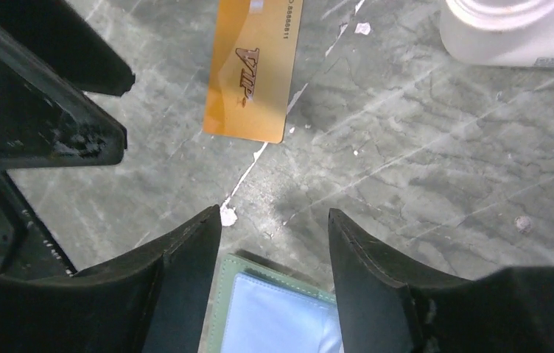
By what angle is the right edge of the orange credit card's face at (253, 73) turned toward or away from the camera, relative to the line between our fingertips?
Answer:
Toward by 24°
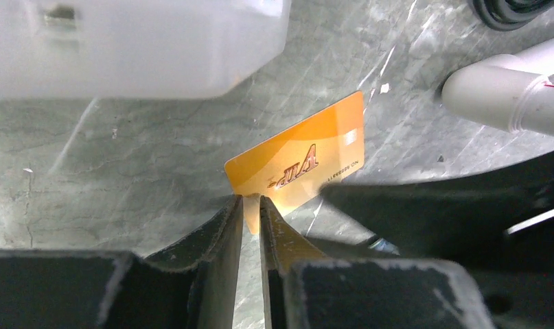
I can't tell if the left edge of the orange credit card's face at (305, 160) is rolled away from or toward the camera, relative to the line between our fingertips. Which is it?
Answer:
Toward
